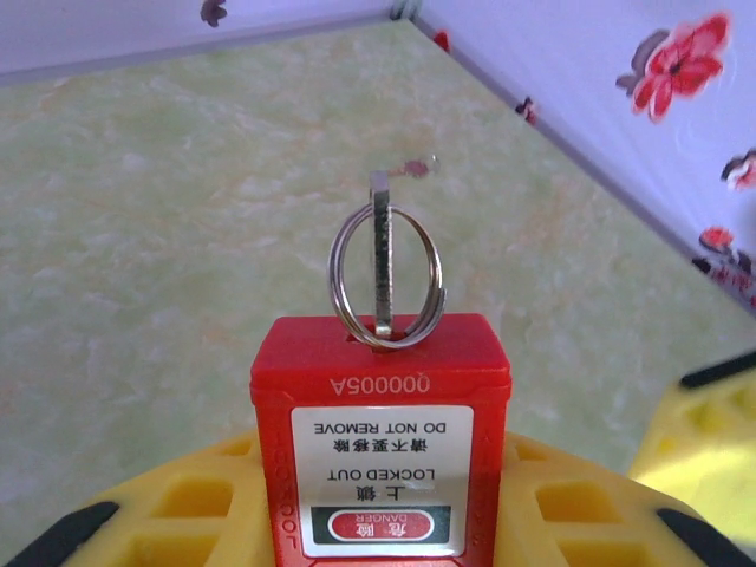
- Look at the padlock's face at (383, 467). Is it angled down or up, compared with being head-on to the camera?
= down
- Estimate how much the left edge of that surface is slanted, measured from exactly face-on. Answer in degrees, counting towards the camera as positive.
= 1
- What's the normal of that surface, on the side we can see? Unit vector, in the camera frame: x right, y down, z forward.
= x=0.00, y=0.30, z=-0.95
